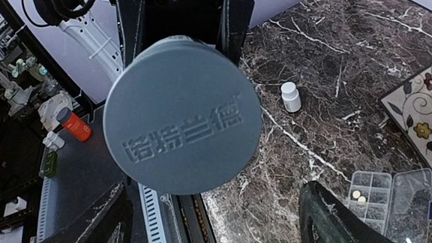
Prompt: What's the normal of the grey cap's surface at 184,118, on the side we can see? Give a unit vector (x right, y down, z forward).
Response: x=0.16, y=0.34, z=-0.93

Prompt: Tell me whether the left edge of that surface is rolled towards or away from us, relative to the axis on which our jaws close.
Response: towards

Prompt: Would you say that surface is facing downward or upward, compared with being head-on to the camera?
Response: down

